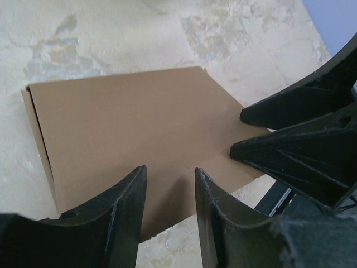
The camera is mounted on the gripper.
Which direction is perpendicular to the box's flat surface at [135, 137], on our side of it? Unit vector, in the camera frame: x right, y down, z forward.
(0.25, -0.63, -0.74)
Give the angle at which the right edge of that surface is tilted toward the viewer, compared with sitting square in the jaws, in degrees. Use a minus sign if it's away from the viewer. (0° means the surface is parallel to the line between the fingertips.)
-14
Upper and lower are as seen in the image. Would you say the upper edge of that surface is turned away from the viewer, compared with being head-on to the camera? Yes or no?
yes
